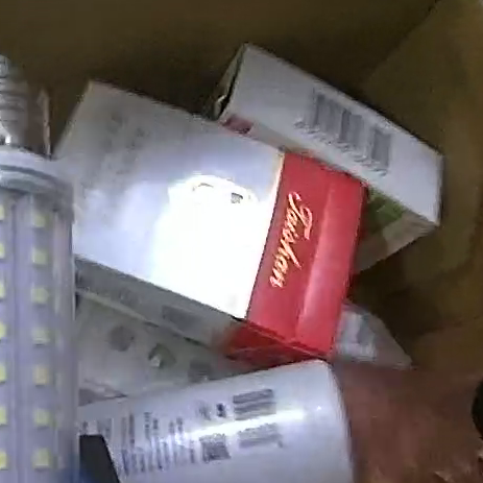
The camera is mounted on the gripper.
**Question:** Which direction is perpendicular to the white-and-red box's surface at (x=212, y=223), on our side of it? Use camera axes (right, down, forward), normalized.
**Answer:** x=0.19, y=-0.40, z=-0.90

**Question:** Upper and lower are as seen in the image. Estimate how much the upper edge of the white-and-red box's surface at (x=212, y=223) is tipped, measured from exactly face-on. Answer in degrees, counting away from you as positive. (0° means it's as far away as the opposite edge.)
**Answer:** 26

